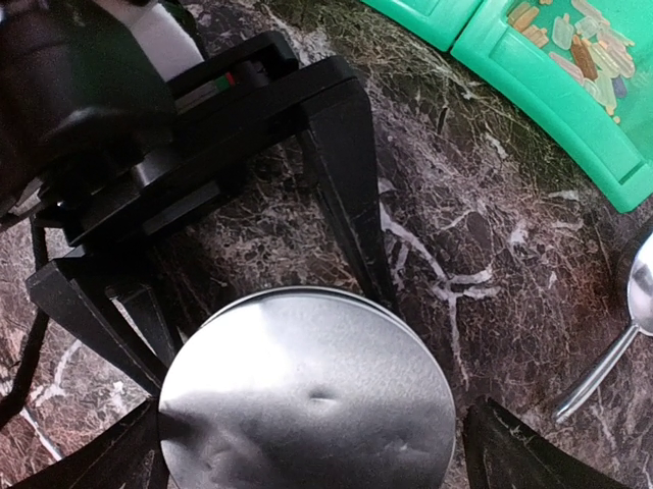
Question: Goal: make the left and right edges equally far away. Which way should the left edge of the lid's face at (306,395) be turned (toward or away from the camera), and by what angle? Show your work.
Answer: Normal (right, down, forward): x=-0.01, y=-0.14, z=-0.99
Result: turn it toward the camera by 4°

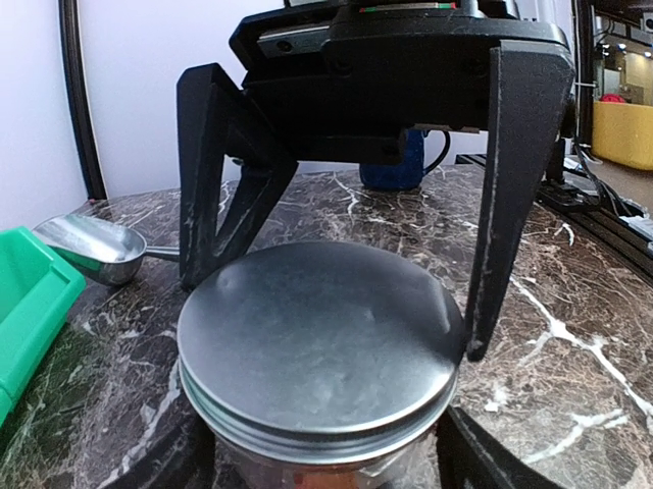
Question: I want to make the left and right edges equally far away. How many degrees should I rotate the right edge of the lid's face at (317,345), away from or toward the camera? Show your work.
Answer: Normal (right, down, forward): x=-0.04, y=-0.87, z=-0.49
Result: turn it away from the camera by 4°

